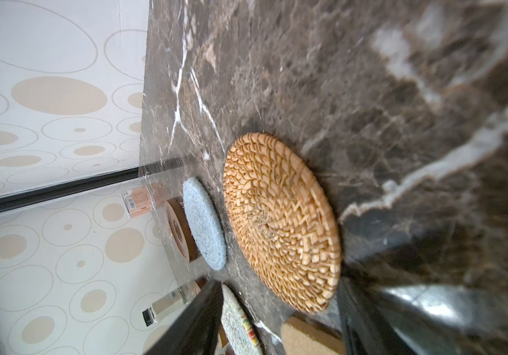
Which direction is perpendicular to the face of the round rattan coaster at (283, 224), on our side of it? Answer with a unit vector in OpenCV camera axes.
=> (-0.81, 0.28, -0.52)
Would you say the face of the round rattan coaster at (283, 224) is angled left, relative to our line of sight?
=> Yes
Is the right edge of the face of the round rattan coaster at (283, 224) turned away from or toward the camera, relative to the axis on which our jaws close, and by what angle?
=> Toward by 47 deg
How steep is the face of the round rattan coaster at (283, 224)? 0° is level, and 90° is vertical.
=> 1 deg
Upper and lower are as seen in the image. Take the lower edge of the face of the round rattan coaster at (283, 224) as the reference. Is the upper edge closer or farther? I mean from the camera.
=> Closer
